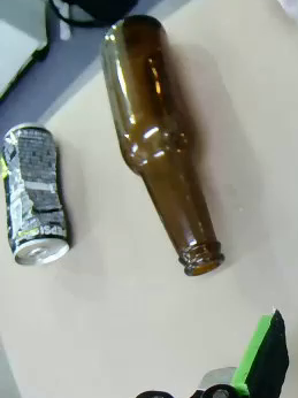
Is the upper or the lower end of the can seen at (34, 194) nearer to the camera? Lower
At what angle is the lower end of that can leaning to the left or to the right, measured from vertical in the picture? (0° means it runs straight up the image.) Right by 4°
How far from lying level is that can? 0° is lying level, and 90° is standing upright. 3°
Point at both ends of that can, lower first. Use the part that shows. (41, 264) and (32, 123)
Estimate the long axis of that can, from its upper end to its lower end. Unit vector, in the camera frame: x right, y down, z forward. x=0.19, y=0.90, z=-0.40
